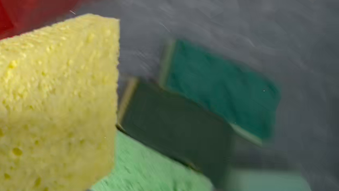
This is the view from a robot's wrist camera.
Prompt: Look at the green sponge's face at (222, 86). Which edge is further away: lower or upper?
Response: Upper

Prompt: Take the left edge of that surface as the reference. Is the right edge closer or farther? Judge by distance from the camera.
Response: Farther

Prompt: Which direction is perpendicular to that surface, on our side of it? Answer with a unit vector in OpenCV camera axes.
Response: x=0.55, y=-0.13, z=-0.83

